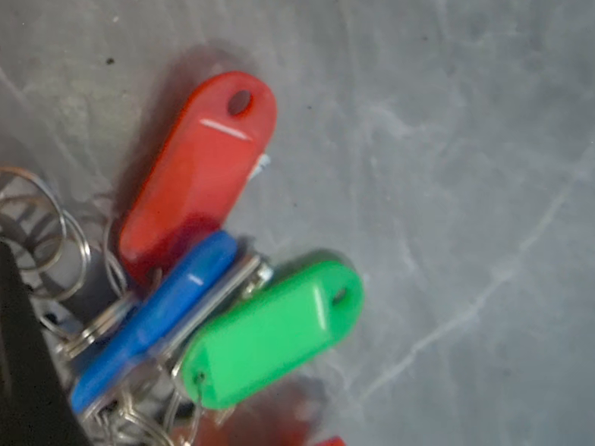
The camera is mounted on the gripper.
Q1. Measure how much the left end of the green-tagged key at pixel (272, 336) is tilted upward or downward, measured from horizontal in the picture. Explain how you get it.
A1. Ends: left (187, 393); right (359, 277)
Result: downward by 34 degrees

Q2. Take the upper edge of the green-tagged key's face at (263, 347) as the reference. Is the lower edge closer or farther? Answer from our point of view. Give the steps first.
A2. Normal (right, down, forward): x=0.64, y=0.47, z=-0.61
Result: farther

